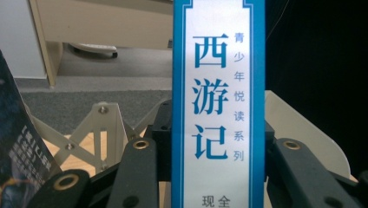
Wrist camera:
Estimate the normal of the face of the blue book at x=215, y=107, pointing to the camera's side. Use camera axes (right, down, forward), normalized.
(-0.03, 0.02, -1.00)
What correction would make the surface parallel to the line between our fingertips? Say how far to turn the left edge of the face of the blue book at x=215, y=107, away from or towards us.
Turn it towards us by 2 degrees
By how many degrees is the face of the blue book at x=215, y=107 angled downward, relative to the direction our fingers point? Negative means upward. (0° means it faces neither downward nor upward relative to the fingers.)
-16
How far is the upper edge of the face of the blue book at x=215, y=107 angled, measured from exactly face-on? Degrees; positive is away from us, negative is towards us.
-2
